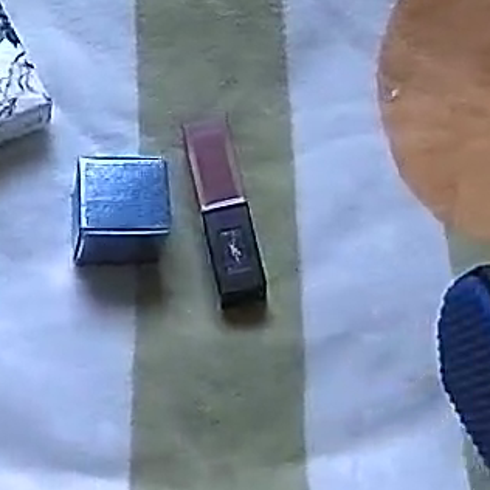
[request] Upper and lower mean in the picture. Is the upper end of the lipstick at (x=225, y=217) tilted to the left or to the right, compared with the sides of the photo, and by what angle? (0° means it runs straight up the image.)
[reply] to the left by 14 deg
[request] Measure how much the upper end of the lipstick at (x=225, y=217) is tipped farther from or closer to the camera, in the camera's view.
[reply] farther from the camera by 20 deg
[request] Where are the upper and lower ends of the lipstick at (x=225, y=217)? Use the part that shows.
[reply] (x=201, y=124) and (x=248, y=310)
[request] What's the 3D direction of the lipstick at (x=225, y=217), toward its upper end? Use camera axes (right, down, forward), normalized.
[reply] x=-0.24, y=-0.92, z=0.31
